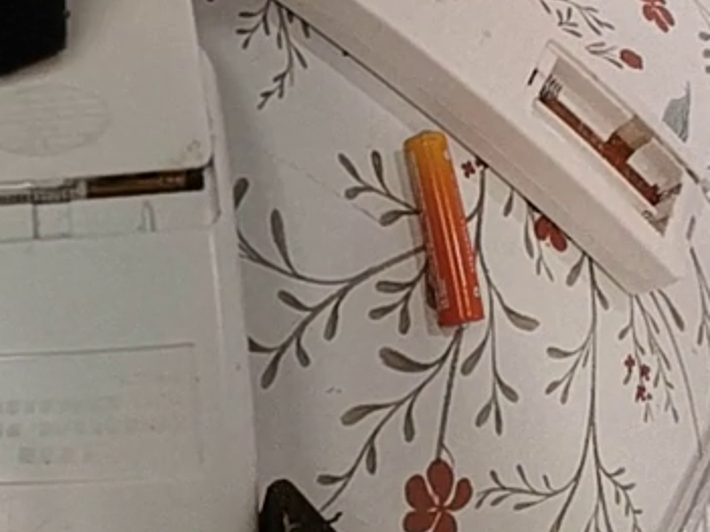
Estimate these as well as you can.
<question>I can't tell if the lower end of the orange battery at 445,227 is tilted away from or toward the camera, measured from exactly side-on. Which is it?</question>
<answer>toward the camera</answer>
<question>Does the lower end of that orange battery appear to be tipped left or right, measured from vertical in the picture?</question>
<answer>right</answer>
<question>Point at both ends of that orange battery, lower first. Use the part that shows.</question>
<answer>462,323 and 423,133</answer>
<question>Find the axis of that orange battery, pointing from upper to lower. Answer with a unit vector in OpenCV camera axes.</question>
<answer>(0.17, 0.97, -0.16)</answer>
